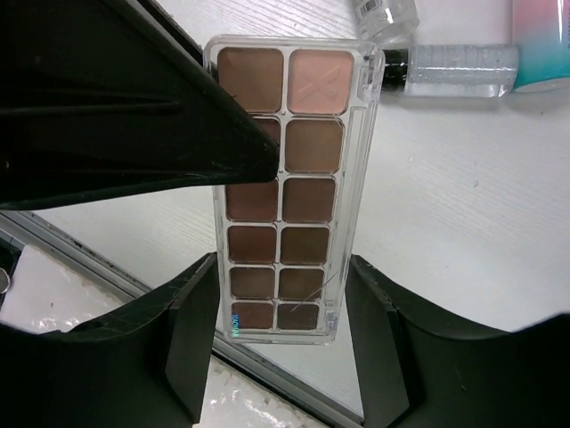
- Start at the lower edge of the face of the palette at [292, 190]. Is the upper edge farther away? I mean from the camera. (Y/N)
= N
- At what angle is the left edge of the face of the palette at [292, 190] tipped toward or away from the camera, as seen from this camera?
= 2 degrees toward the camera
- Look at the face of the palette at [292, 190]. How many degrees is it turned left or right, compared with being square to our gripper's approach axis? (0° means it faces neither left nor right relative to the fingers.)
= 1 degree right
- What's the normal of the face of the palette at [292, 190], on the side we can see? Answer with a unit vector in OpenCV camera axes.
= (0.01, 0.50, -0.86)
